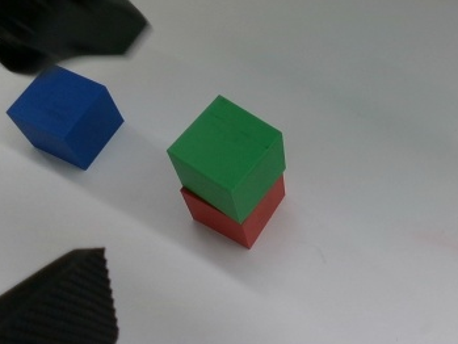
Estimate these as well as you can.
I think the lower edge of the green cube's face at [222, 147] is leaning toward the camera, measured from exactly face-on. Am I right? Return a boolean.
True
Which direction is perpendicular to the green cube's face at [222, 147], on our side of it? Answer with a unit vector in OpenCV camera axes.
x=-0.10, y=-0.38, z=-0.92
